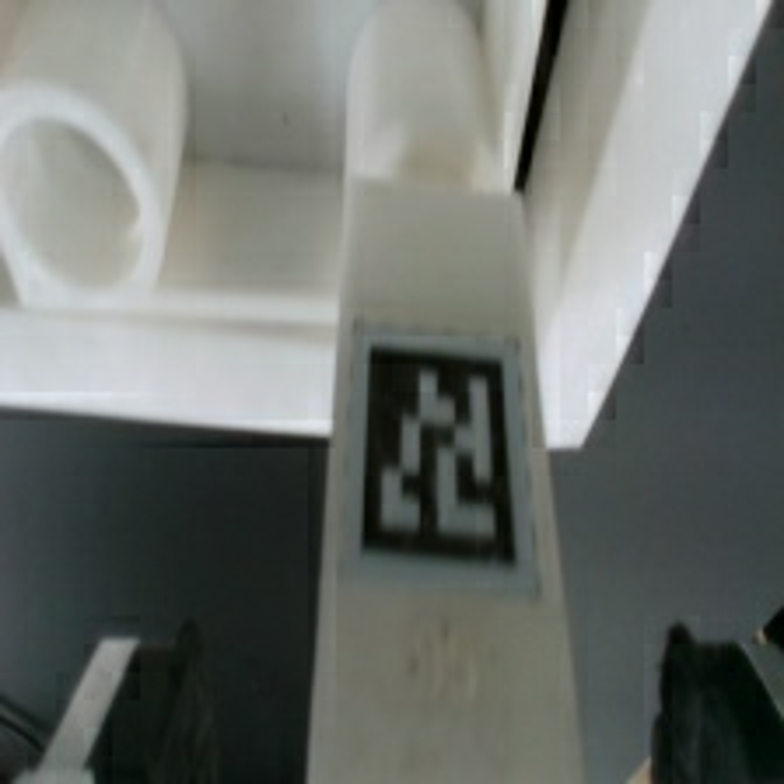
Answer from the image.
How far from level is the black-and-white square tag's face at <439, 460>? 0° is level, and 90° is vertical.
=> 89 degrees
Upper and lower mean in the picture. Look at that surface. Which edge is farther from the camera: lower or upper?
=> Upper
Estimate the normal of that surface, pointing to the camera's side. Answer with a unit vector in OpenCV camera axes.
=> (0.06, -0.60, -0.80)
